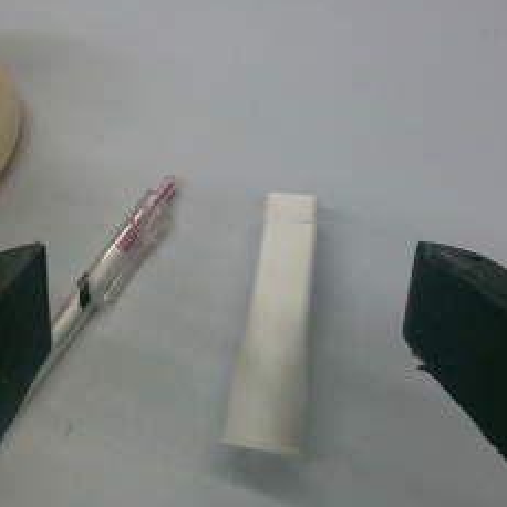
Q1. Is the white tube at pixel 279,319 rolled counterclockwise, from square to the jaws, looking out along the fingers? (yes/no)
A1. No

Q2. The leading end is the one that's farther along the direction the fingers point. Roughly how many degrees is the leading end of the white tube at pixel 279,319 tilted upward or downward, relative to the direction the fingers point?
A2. Upward by 49 degrees

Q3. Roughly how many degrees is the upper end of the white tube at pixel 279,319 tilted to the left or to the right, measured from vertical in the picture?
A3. To the right by 6 degrees

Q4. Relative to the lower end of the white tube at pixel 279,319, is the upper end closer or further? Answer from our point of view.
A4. Further

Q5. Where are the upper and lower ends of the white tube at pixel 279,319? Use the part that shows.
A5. 292,194 and 264,452

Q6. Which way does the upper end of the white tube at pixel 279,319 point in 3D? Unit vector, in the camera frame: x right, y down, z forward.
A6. x=0.13, y=-0.91, z=0.40

